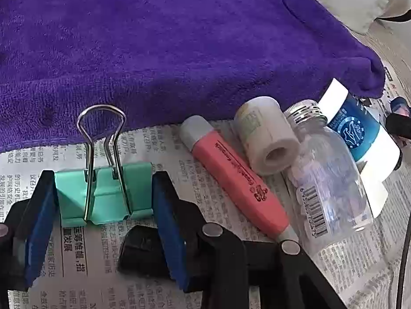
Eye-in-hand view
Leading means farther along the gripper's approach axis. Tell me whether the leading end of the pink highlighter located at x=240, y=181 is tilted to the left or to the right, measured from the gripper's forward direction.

Left.

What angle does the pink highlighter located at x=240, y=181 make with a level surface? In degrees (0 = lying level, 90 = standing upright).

1°.

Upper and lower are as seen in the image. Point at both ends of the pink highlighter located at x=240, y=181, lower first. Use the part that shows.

x=292, y=243 and x=184, y=121

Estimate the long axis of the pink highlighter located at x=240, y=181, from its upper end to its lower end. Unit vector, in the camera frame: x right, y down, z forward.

x=0.67, y=0.72, z=-0.14

